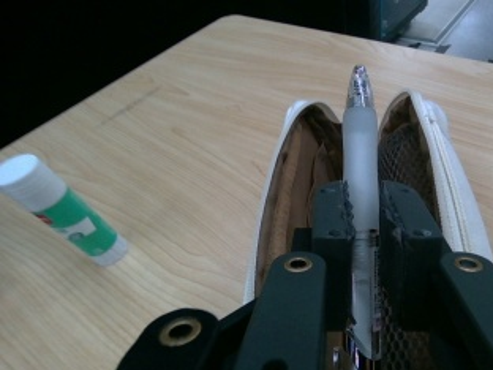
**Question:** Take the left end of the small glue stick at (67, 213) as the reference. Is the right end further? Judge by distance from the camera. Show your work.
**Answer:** Ends: right (117, 260); left (8, 159)
Axis, left to right (right, down, forward): x=0.26, y=0.68, z=0.69
Result: Yes

